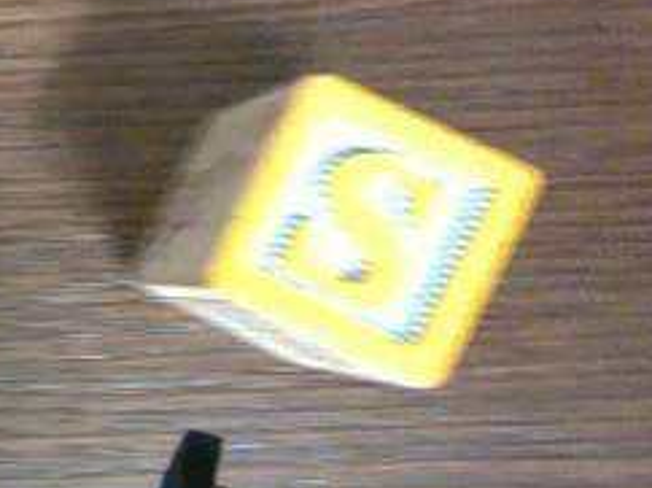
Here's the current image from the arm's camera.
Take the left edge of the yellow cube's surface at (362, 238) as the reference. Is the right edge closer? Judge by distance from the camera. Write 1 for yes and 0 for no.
0

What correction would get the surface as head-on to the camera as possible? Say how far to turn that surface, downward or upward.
0 degrees

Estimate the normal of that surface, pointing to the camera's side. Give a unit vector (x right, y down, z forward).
(0.46, 0.01, -0.89)

